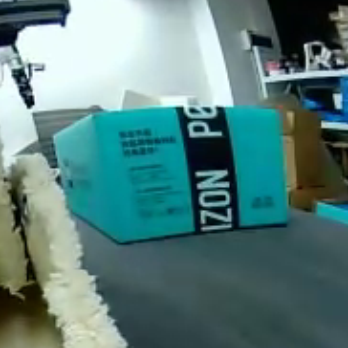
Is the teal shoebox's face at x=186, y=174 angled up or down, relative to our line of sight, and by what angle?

3 degrees down.

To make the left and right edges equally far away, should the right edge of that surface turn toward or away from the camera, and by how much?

Turn it 25 degrees toward the camera.

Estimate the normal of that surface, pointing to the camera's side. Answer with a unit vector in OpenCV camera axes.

x=0.39, y=0.04, z=-0.92

